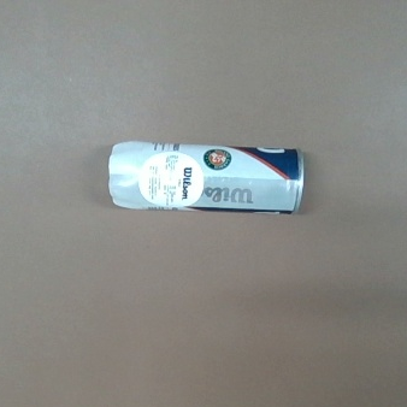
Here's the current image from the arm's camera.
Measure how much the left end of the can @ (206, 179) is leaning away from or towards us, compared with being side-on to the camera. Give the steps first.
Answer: Ends: left (108, 174); right (303, 184)
Axis, right to left (right, down, forward): x=-1.00, y=-0.05, z=0.00
Result: 0 degrees
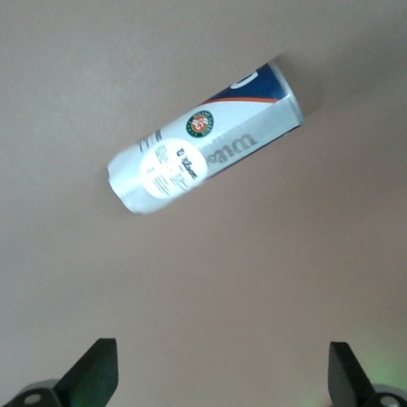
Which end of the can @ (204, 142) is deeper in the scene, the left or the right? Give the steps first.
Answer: Ends: left (117, 195); right (292, 90)
Axis, right to left (right, down, forward): x=-0.84, y=0.49, z=0.23
Result: The left end
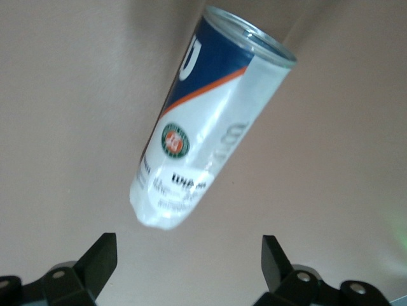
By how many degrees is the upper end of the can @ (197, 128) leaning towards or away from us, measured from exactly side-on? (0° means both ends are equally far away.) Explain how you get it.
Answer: Ends: upper (251, 24); lower (148, 226)
Axis, lower to upper (right, down, forward): x=0.41, y=-0.72, z=-0.55
Result: Towards us by 36 degrees
